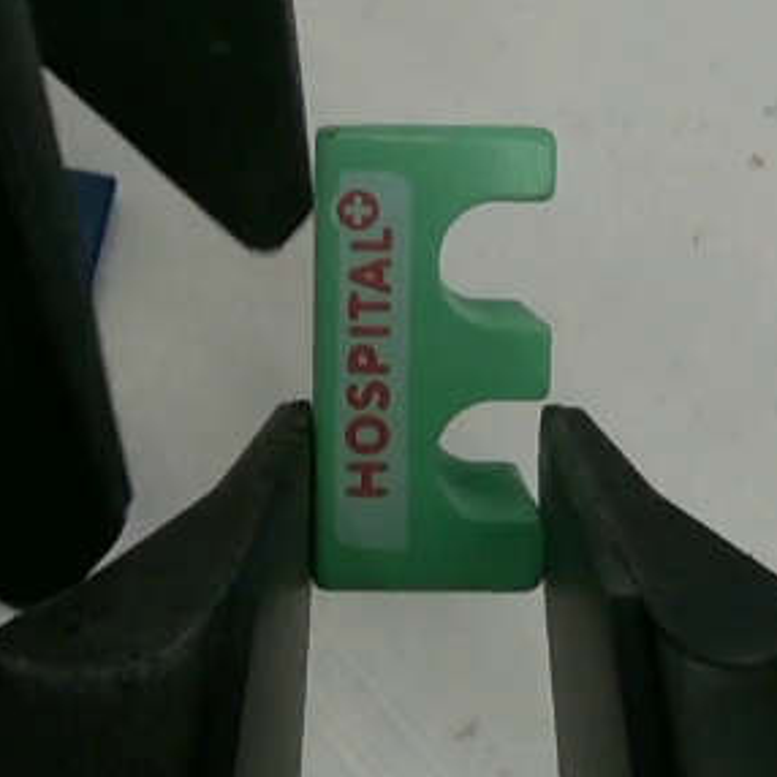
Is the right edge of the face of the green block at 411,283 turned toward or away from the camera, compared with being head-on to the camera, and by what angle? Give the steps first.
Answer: Normal (right, down, forward): (0.04, 0.15, -0.99)
Result: 3 deg away
